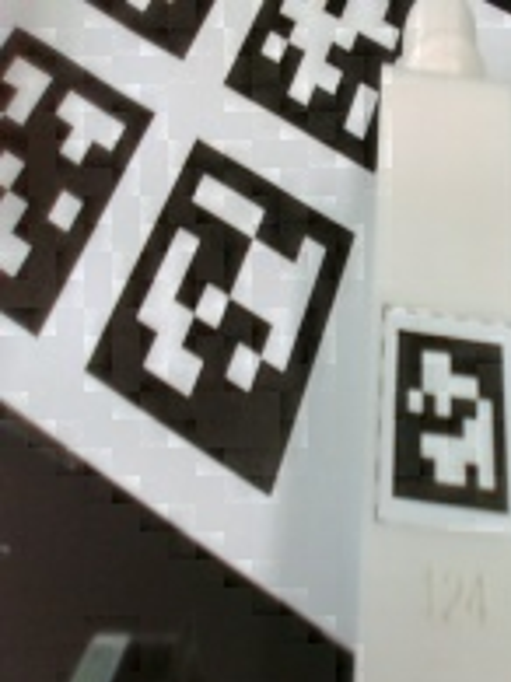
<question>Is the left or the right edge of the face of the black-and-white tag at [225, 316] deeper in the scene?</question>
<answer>left</answer>
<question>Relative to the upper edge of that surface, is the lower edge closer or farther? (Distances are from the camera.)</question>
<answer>closer</answer>
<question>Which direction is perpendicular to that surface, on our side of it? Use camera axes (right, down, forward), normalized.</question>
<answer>x=-0.14, y=-0.58, z=-0.80</answer>
